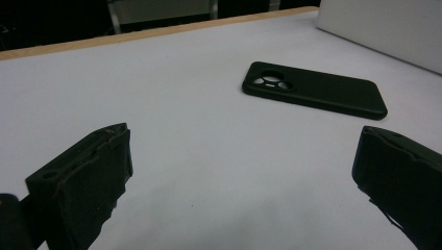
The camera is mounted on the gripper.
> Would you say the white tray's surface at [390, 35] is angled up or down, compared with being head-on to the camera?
down
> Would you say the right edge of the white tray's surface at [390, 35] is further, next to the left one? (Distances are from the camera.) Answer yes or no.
no
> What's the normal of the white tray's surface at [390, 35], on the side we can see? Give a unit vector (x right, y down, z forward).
x=-0.83, y=0.40, z=-0.39
